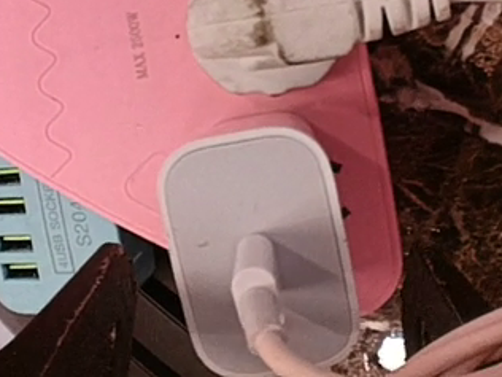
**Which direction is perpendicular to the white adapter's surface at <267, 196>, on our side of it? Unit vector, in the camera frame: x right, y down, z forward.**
[-0.09, 0.16, -0.98]

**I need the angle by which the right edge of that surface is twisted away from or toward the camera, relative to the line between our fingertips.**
toward by 3°

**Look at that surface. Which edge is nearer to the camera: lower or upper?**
upper

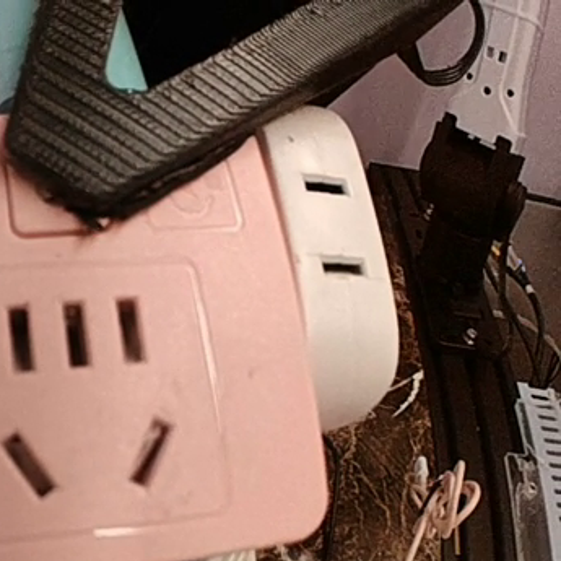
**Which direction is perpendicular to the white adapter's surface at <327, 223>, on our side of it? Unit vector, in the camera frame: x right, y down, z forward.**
[0.44, -0.29, -0.85]

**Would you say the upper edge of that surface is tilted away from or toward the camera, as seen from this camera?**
away

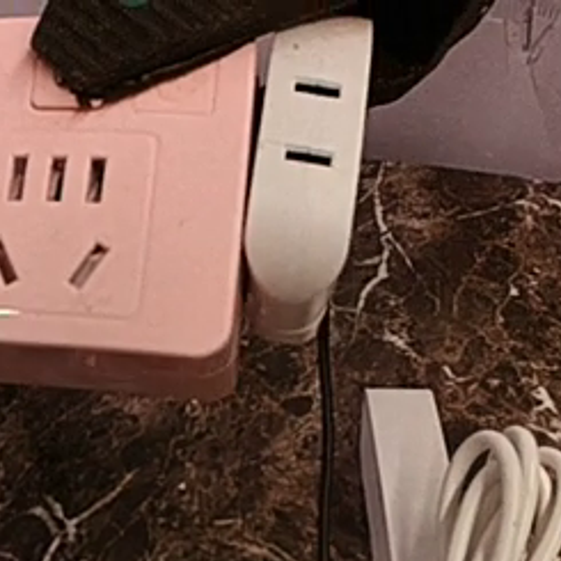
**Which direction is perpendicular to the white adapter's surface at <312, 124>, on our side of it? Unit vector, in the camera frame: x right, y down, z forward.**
[0.03, -0.22, -0.98]

